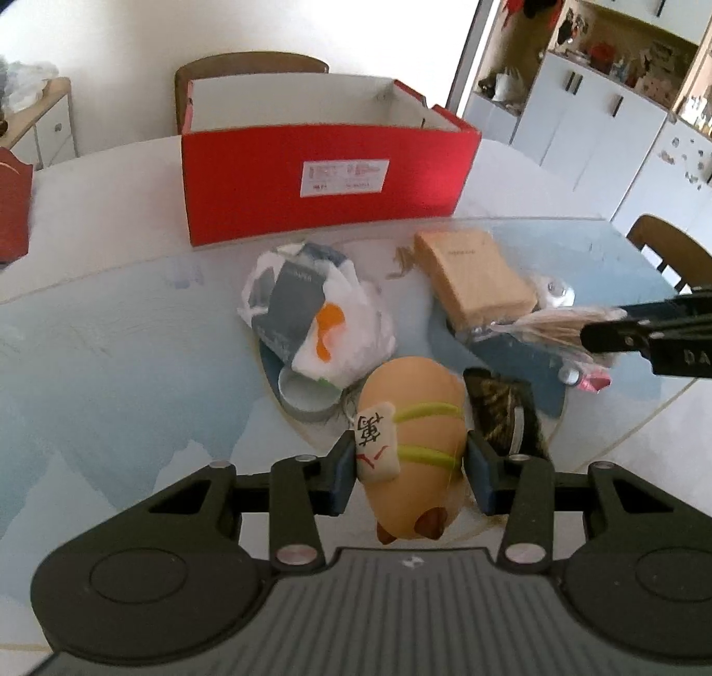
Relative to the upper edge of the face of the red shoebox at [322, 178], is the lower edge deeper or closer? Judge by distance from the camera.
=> Deeper.
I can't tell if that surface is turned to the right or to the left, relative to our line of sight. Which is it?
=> To the right.
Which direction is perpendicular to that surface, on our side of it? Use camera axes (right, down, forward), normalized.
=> x=0.35, y=0.78, z=-0.52
